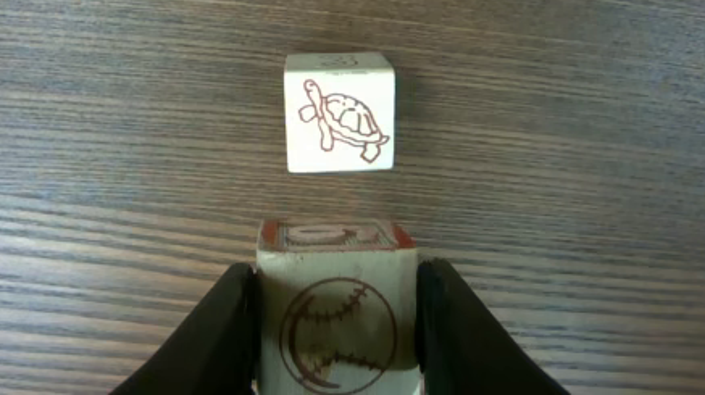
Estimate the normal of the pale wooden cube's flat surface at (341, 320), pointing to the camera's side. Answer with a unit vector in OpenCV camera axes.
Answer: [0.07, 0.19, -0.98]
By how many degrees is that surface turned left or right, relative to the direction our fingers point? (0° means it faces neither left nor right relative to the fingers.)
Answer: Right by 3°.
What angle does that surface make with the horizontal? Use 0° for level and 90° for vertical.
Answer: 14°.
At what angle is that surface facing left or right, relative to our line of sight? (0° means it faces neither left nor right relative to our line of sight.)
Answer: Right by 3°.
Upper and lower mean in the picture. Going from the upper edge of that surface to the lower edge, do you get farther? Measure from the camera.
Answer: Yes.
